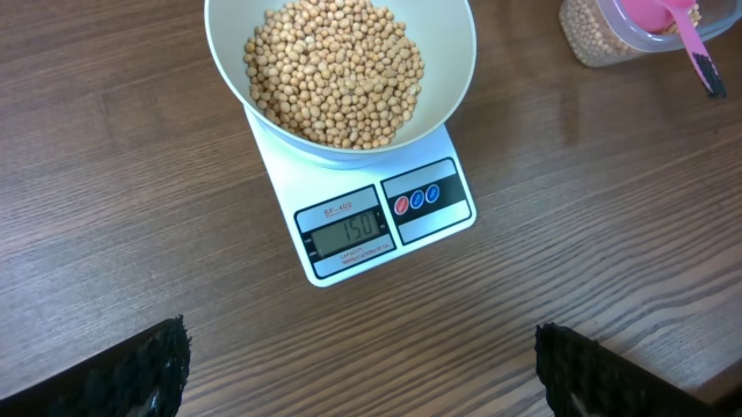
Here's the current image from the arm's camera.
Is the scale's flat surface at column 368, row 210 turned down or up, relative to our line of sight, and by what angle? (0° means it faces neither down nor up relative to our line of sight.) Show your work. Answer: Normal (right, down, forward): (0.24, -0.04, -0.97)
Result: 2° up.
